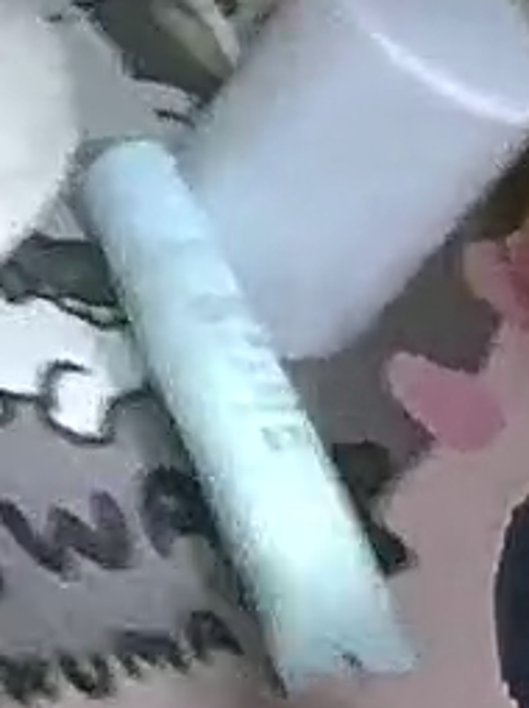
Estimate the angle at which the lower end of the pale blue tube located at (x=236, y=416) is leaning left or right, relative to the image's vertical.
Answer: 25° right
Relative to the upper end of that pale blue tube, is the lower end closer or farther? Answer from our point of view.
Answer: closer
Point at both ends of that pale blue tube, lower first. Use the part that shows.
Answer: (x=362, y=688) and (x=105, y=144)
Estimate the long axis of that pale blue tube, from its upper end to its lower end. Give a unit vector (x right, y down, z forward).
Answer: (0.43, 0.84, -0.34)
